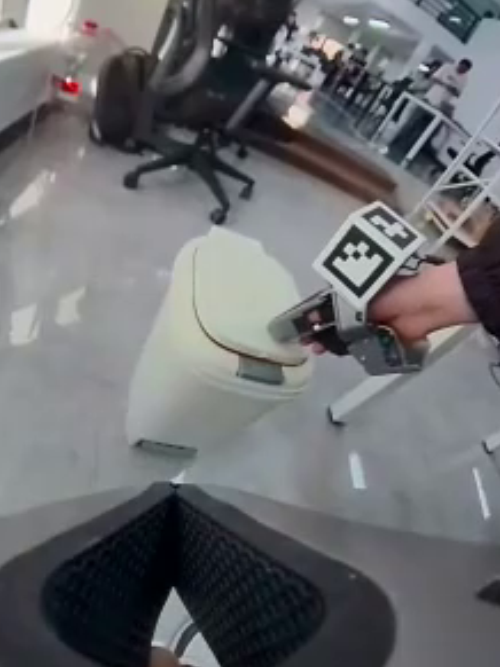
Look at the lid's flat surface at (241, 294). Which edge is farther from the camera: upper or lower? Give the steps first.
Normal (right, down, forward): [0.48, -0.60, -0.63]
Result: Upper.

